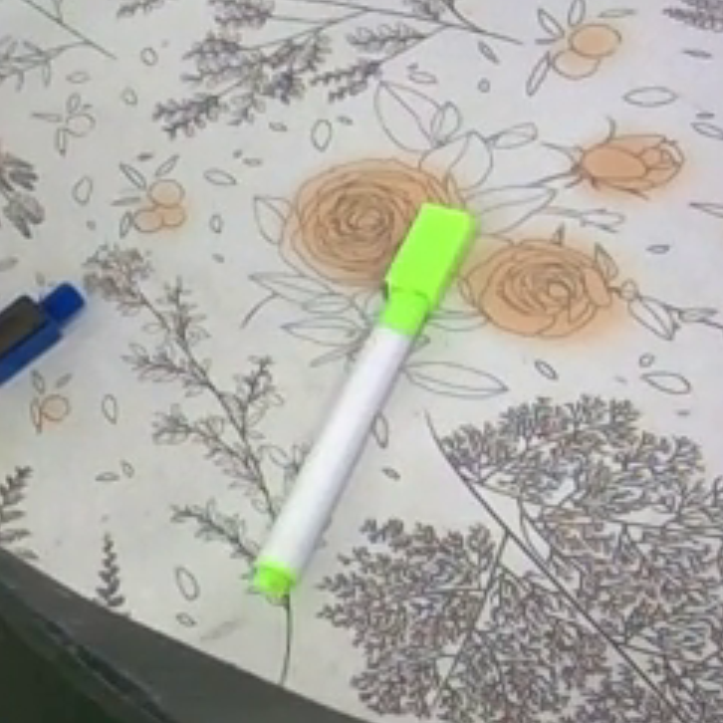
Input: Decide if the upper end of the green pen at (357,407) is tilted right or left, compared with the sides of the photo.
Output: right
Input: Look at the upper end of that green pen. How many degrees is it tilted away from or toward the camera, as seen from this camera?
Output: away by 21°
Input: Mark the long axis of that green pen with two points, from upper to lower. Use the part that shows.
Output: (454,207) and (264,596)
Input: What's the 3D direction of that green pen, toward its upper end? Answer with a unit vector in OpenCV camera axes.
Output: [0.36, -0.85, 0.38]
